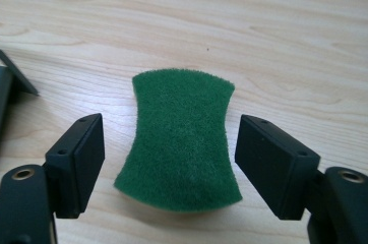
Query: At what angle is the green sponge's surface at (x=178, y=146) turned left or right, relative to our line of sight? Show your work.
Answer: Normal (right, down, forward): x=0.08, y=-0.41, z=-0.91
Result: right by 4 deg
